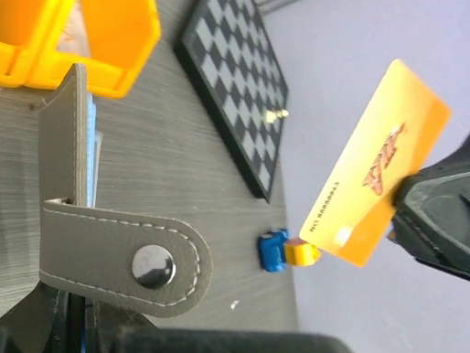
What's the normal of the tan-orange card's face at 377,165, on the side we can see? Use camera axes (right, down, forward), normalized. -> (0.61, 0.17, -0.78)
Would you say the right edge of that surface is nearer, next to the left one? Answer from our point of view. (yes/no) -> No.
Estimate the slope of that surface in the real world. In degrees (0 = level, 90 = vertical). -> 35°.
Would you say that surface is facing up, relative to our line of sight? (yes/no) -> No.
